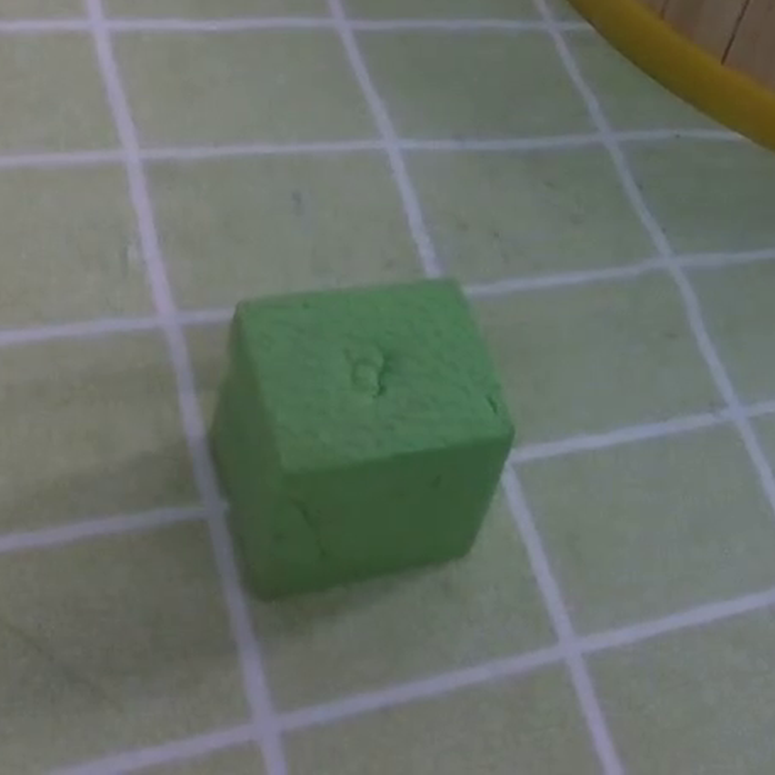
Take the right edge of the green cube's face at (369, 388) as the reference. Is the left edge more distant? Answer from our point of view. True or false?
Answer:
false
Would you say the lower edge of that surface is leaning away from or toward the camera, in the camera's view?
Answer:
toward
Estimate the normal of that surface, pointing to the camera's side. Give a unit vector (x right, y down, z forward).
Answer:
(0.16, -0.59, -0.79)
